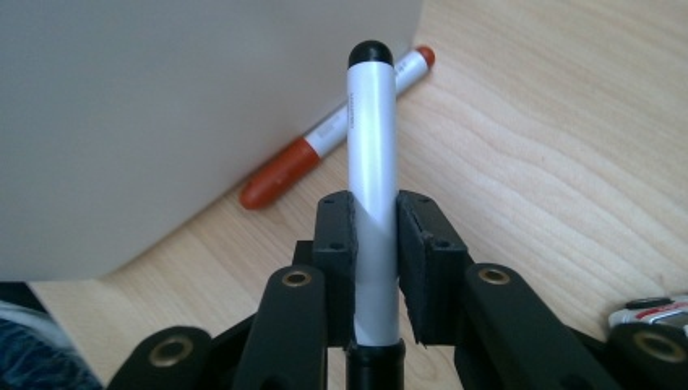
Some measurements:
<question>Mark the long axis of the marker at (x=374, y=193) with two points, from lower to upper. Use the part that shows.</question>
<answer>(x=378, y=345) and (x=370, y=41)</answer>
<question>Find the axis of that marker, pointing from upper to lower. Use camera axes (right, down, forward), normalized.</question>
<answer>[0.01, 0.99, -0.11]</answer>
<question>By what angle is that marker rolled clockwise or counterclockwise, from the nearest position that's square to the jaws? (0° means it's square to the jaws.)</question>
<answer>counterclockwise by 1 degree</answer>
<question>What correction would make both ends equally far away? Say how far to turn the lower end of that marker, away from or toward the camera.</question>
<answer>turn it away from the camera by 8 degrees</answer>
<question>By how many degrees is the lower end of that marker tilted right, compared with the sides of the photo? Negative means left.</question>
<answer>1</answer>
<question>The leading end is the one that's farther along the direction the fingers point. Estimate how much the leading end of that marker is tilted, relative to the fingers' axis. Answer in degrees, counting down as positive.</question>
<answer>-66</answer>
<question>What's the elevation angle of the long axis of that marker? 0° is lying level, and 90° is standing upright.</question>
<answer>9 degrees</answer>
